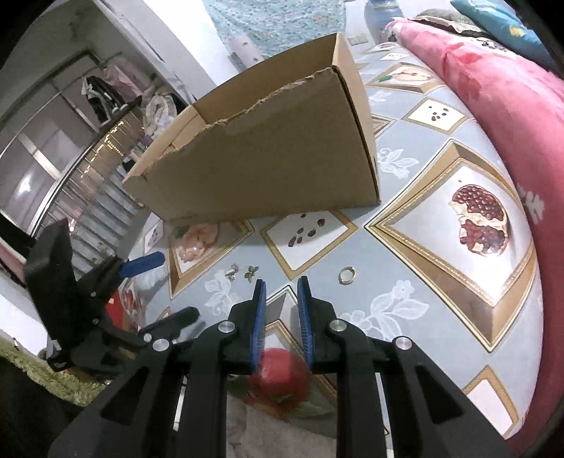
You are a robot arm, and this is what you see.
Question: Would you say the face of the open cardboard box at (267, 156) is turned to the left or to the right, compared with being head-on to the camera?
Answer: to the left

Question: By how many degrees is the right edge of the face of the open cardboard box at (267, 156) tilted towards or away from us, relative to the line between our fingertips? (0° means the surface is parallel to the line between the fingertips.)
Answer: 13 degrees towards us

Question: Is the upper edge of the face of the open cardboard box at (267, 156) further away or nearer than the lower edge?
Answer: nearer

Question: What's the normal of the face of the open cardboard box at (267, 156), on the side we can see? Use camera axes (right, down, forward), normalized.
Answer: (-0.22, 0.85, -0.48)

